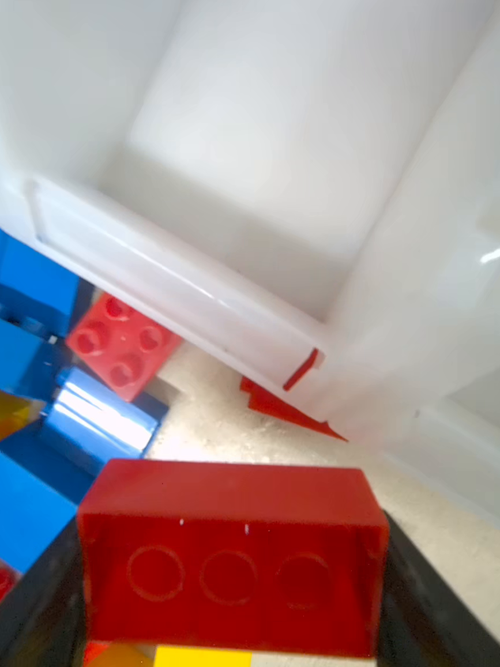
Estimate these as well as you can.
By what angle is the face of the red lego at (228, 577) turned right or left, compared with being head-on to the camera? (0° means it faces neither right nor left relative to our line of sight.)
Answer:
4° left
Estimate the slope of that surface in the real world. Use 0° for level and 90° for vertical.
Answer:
5°
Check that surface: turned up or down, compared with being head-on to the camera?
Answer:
Down
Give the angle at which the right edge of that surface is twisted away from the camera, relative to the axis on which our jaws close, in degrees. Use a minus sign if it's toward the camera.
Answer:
-3
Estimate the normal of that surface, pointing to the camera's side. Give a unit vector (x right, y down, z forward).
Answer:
[0.00, 0.08, -1.00]
